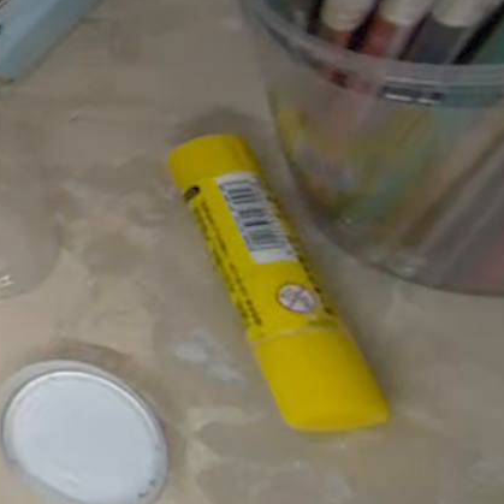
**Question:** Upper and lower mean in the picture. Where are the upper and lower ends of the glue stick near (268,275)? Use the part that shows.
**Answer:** (201,137) and (344,430)

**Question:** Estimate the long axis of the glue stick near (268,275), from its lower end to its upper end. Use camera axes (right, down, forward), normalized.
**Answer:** (-0.30, -0.91, 0.30)

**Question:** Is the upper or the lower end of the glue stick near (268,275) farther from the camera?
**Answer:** Upper.

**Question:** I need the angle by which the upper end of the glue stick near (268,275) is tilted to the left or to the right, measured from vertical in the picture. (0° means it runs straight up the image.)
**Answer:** Left by 26°.

